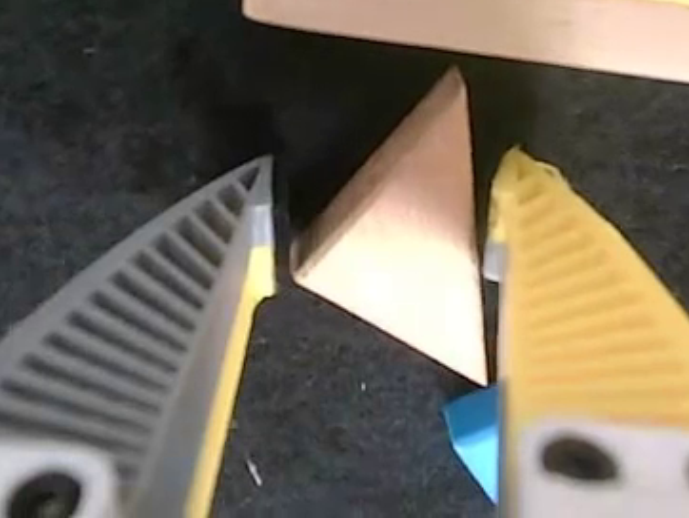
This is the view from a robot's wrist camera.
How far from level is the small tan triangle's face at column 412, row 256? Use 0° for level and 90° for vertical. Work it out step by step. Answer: Normal (right, down, forward): (0.10, 0.62, -0.77)
Up: (0.02, 0.66, -0.75)
Result: 5 degrees
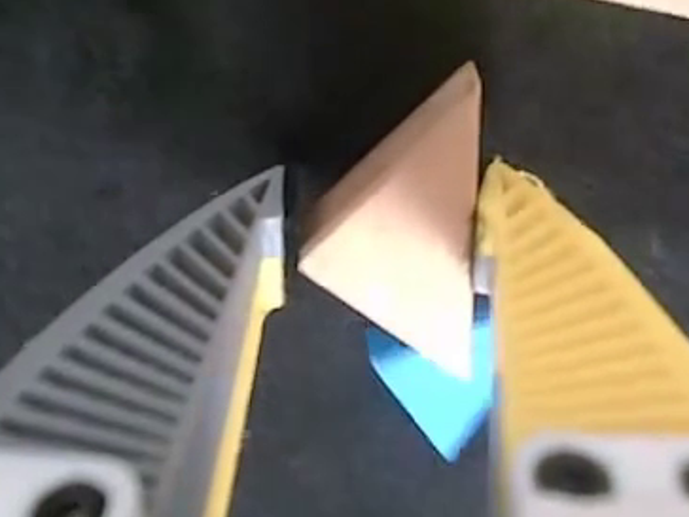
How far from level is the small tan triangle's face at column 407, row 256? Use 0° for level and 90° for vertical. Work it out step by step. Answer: Normal (right, down, forward): (0.07, 0.49, -0.87)
Up: (0.11, 0.67, -0.74)
Result: 13 degrees
